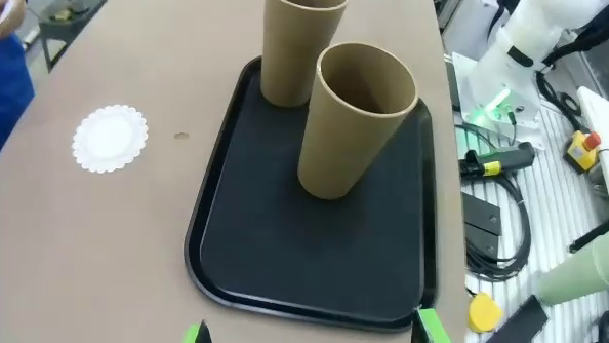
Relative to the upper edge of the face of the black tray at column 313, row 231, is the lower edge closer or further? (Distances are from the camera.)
closer
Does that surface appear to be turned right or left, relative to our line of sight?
right
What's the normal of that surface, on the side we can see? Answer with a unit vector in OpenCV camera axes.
[0.18, -0.54, -0.83]
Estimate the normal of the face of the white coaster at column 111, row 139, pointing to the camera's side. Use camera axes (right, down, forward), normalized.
[0.18, -0.52, -0.83]
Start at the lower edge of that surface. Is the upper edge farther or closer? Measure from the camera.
farther
